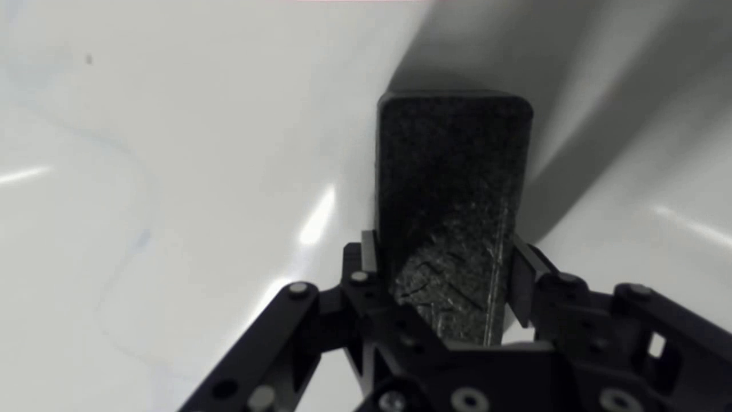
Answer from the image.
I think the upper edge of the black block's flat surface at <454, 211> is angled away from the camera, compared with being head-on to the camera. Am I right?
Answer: no
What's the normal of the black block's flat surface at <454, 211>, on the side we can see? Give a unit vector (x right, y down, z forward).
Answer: x=0.00, y=0.30, z=-0.95
